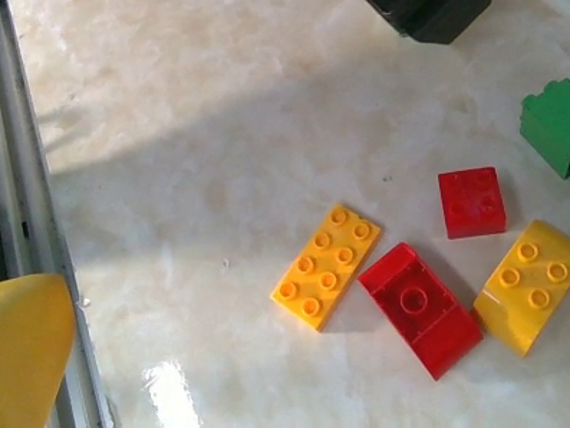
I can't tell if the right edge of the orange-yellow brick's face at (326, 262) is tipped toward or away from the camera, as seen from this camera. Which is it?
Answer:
Toward
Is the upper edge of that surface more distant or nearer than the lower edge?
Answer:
More distant
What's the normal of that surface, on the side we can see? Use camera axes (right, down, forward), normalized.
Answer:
[-0.26, -0.36, -0.90]
